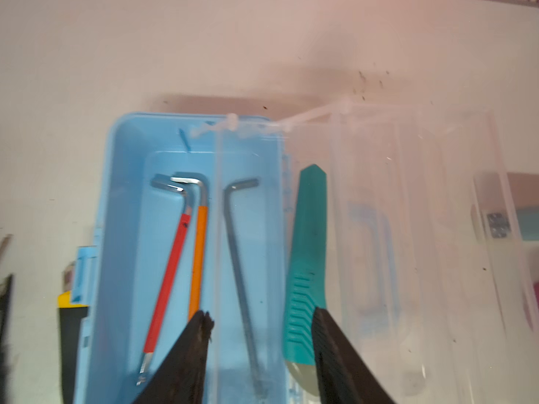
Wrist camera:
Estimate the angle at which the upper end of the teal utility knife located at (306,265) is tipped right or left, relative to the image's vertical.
5° right
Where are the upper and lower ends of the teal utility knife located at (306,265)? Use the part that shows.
(315,164) and (294,390)
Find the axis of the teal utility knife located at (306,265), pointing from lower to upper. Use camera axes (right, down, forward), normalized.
[0.15, -0.96, 0.23]
